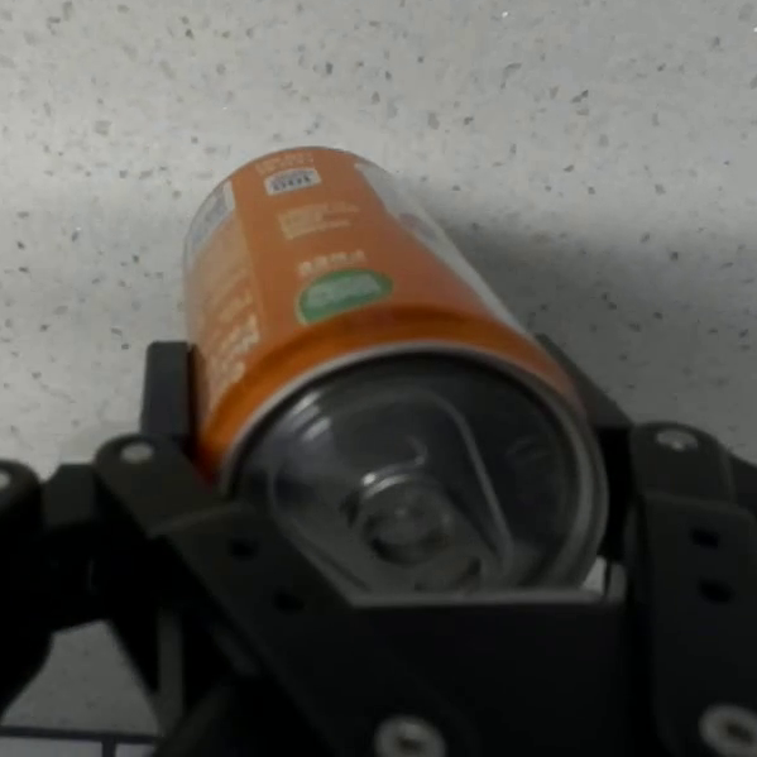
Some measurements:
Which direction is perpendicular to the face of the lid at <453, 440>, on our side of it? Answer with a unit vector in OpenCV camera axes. [0.17, 0.33, -0.93]
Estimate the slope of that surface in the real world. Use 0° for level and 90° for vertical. 11°.
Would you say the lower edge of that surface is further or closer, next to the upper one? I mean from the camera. Further.
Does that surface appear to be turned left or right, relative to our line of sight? Right.
